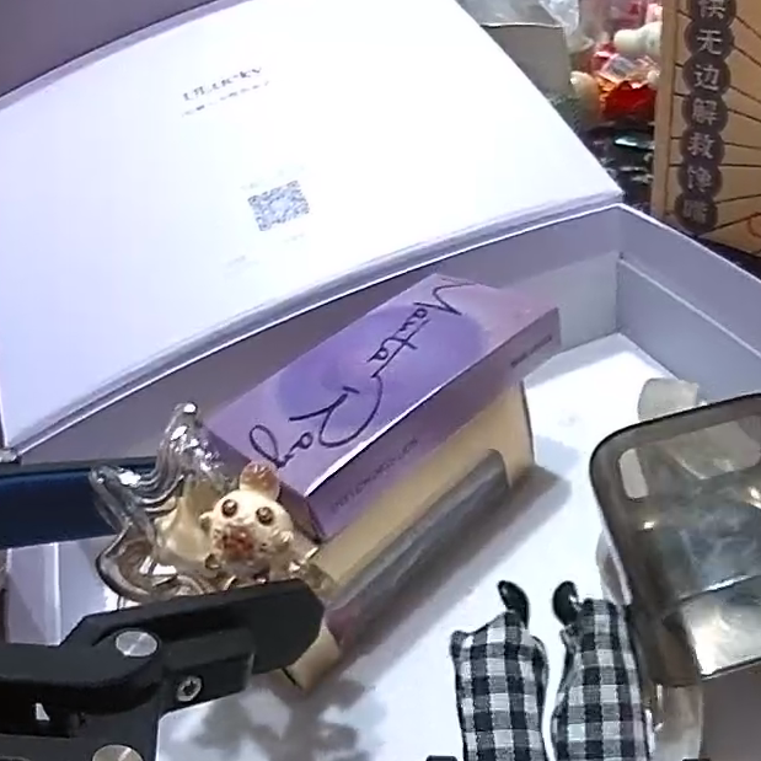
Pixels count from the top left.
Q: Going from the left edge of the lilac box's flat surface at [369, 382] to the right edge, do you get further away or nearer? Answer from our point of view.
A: Nearer
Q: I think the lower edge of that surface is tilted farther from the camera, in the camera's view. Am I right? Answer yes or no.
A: No
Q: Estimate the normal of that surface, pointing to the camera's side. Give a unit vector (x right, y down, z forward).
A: (-0.23, -0.79, -0.57)
